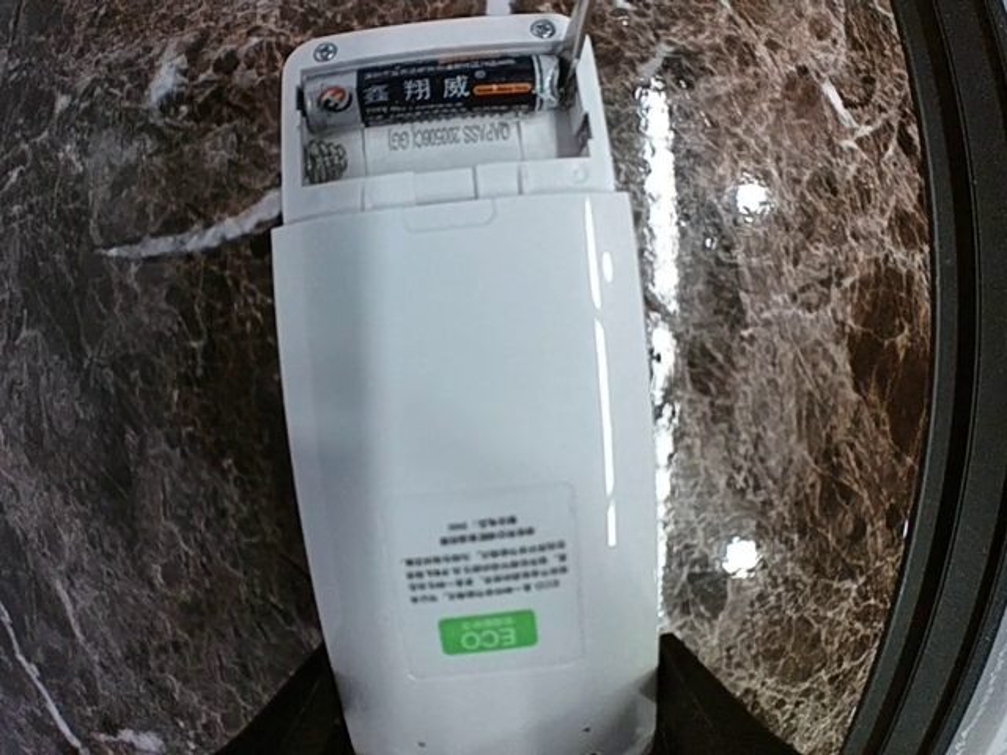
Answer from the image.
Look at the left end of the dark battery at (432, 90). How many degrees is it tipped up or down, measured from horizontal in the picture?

4° down

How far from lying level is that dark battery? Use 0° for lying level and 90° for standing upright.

0°

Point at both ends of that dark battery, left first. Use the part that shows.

(304, 105) and (560, 86)

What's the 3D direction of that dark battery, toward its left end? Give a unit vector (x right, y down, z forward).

[-1.00, 0.06, -0.04]

